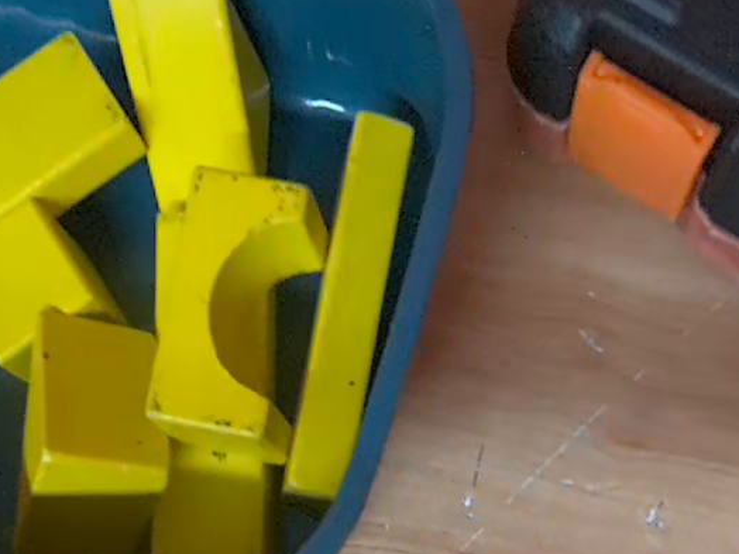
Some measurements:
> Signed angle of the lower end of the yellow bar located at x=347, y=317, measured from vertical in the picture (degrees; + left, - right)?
11
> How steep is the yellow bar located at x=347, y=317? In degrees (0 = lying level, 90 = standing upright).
0°
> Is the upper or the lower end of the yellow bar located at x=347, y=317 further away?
upper
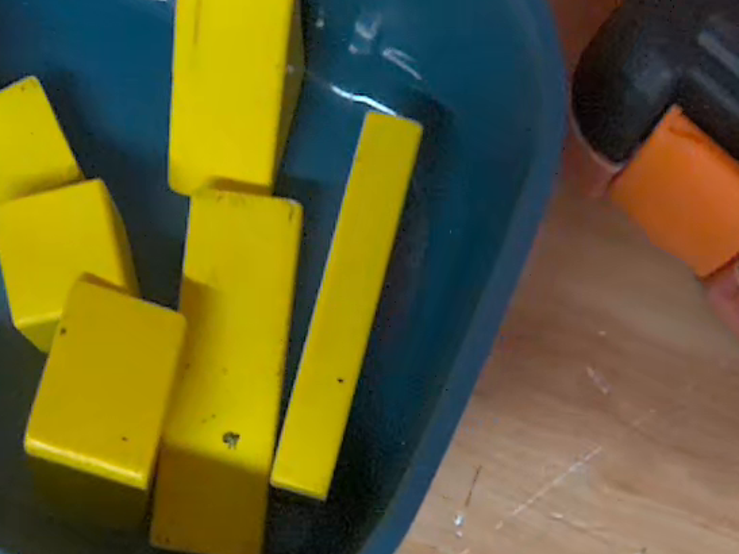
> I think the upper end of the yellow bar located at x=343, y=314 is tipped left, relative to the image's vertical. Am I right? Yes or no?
no
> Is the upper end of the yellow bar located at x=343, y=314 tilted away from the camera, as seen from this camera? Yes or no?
yes
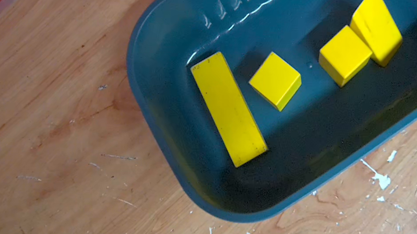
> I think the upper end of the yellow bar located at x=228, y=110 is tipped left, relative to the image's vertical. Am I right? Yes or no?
yes
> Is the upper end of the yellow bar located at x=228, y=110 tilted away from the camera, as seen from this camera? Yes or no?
yes
